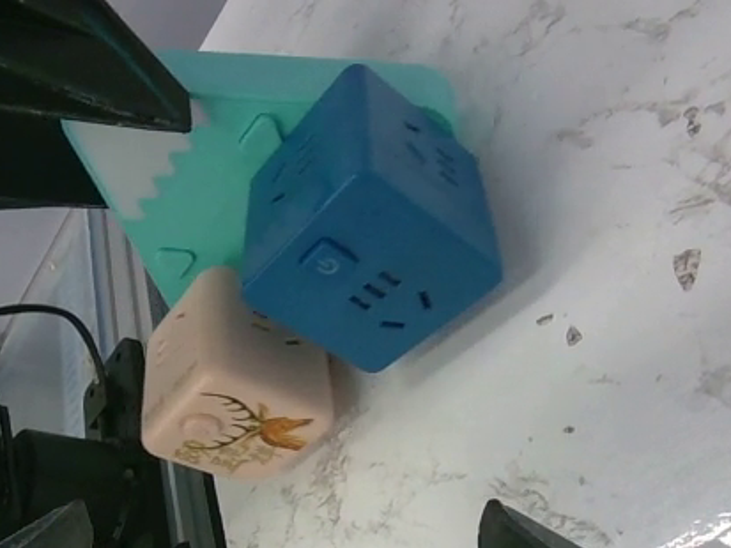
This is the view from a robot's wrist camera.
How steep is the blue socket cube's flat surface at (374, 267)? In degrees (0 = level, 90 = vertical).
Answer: 76°
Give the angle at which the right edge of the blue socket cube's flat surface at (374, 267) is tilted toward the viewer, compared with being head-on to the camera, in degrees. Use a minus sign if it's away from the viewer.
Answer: -6
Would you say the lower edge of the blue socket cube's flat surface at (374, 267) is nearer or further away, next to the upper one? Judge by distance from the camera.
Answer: further away
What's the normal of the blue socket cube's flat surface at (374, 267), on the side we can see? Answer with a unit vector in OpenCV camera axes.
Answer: x=0.08, y=0.62, z=-0.78
